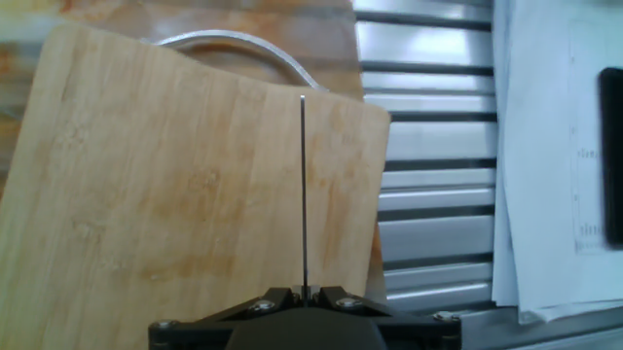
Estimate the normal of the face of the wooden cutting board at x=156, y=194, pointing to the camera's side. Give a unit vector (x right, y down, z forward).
[0.29, -0.04, -0.96]
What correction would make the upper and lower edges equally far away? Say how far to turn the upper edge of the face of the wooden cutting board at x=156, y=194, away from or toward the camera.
0°
